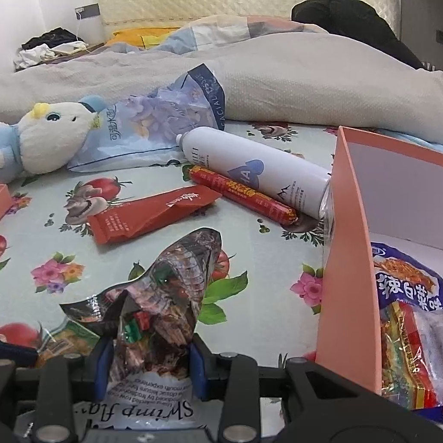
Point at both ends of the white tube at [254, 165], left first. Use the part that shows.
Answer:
[177, 136] and [328, 199]
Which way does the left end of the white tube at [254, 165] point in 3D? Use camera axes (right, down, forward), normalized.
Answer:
x=-0.77, y=-0.42, z=0.47
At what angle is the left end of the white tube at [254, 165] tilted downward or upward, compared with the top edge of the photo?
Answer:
Upward by 23°
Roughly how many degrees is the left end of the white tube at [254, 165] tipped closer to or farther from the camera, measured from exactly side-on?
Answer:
Farther from the camera by 29°
